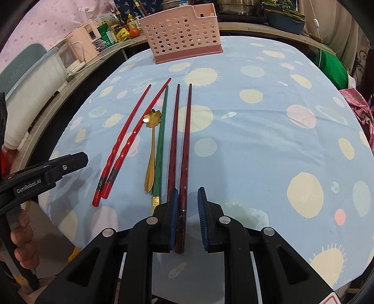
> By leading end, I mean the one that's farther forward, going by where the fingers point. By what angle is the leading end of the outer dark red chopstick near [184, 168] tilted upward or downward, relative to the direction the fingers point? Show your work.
Ends: upper [190, 83]; lower [179, 253]
Axis, lower to upper (right, down, forward): [0.05, -0.84, 0.55]
Fingers: [0.01, -0.22, 0.98]
Result: up by 44 degrees
